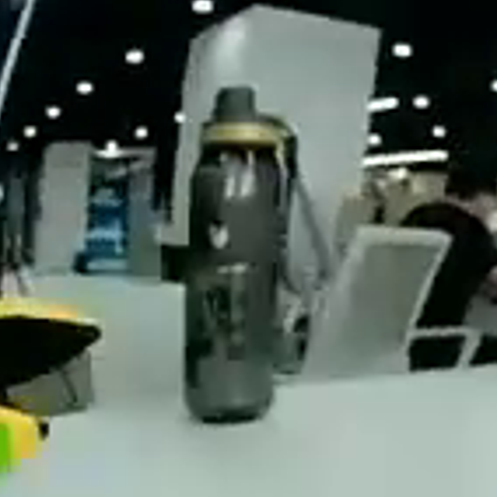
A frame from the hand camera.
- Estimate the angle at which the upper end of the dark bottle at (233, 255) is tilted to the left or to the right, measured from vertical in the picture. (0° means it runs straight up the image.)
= To the right by 2°.
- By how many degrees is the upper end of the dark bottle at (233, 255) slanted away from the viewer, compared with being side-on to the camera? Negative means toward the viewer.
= 4
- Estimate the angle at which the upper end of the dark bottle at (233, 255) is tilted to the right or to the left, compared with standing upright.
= To the left by 1°.
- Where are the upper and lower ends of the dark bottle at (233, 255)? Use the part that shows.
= (243, 89) and (234, 422)
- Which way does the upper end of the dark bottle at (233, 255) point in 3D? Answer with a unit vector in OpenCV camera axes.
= (0.01, -1.00, 0.08)
